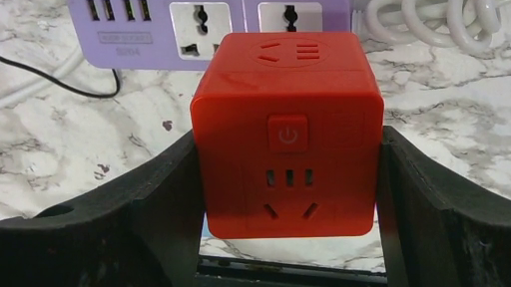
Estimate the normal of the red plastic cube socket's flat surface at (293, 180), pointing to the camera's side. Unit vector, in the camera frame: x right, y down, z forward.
[-0.07, 0.52, -0.85]

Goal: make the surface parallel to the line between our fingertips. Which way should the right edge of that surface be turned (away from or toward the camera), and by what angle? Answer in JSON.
{"turn": "toward", "degrees": 4}

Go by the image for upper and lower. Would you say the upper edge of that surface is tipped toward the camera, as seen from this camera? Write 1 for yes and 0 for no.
1

